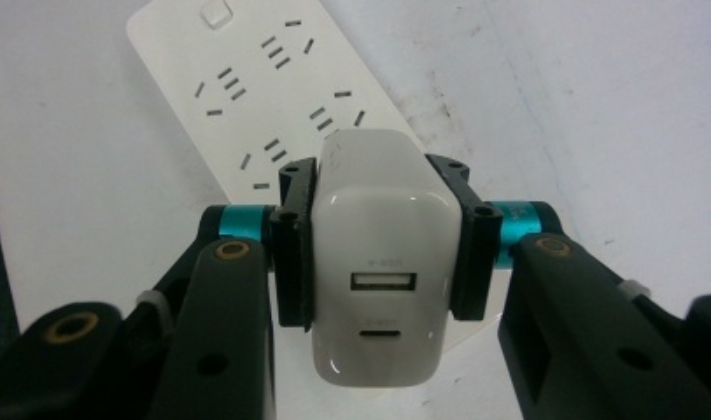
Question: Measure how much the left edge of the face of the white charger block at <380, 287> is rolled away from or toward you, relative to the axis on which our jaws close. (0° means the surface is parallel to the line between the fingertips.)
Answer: Away by 1°.

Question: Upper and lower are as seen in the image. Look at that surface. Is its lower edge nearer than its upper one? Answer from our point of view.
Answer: No.

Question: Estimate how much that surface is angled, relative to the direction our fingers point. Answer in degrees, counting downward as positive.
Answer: 2

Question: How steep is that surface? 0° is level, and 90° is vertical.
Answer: 25°.

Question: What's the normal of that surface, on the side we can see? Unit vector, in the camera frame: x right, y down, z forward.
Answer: [0.02, 0.35, -0.94]

